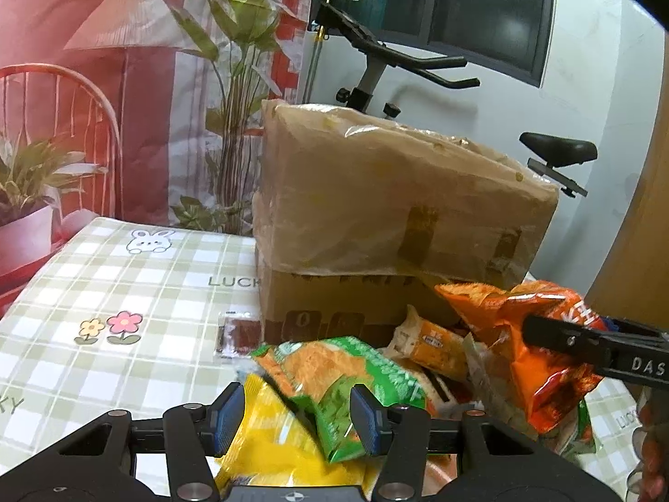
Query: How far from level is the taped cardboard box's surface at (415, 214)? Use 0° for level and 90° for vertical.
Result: 88 deg
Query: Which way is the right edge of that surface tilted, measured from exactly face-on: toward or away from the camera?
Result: Away
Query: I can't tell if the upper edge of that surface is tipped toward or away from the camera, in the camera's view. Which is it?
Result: Toward
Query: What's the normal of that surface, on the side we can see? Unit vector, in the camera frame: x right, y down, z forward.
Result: (0.20, 0.51, -0.83)
